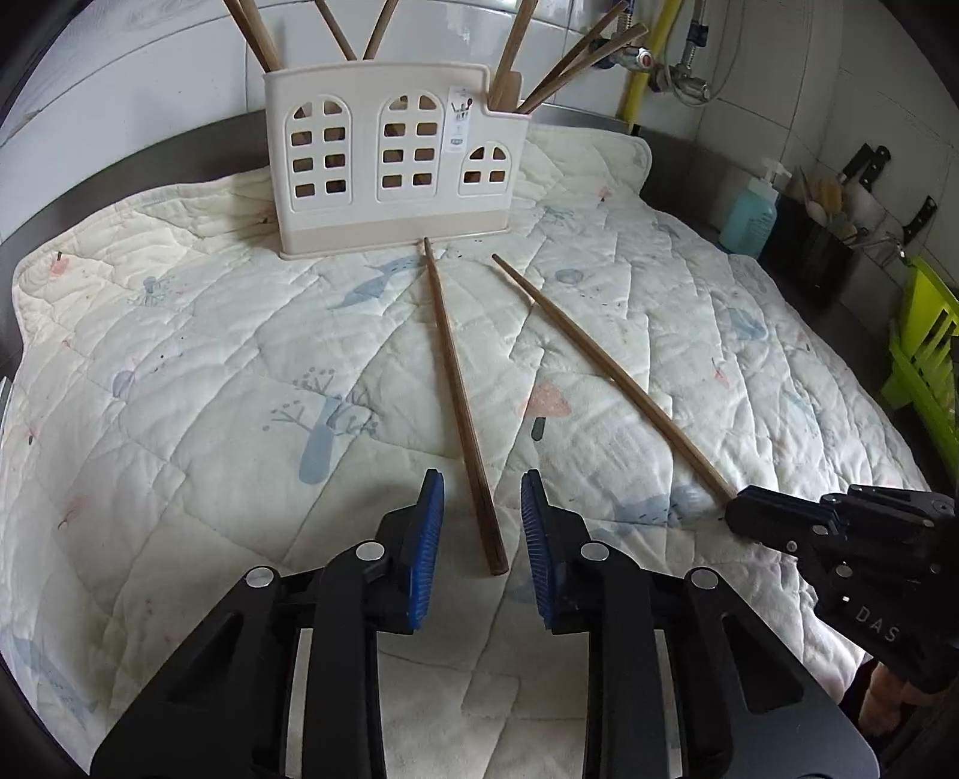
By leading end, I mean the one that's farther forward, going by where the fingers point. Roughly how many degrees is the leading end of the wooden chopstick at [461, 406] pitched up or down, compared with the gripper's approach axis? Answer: Up by 34 deg.
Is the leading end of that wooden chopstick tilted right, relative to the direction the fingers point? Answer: No.
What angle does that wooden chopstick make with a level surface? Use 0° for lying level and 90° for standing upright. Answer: 0 deg.
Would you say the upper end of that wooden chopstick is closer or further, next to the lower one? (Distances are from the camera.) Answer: Further.
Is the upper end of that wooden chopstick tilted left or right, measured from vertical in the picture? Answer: Left.
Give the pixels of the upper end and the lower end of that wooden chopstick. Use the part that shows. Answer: [425, 238] and [500, 574]
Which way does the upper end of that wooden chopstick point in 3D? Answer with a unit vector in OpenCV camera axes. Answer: (-0.20, -0.75, 0.63)
